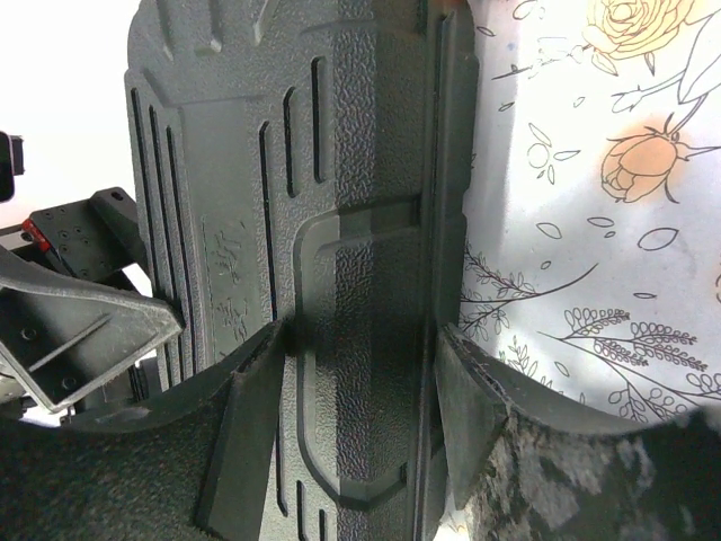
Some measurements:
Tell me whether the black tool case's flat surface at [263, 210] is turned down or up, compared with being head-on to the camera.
Down.
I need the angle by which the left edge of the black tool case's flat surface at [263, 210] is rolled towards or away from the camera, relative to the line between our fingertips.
42° away.
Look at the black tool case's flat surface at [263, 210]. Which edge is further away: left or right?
Left.
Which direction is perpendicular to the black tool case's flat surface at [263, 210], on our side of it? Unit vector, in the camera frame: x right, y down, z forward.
[-0.69, 0.19, -0.70]
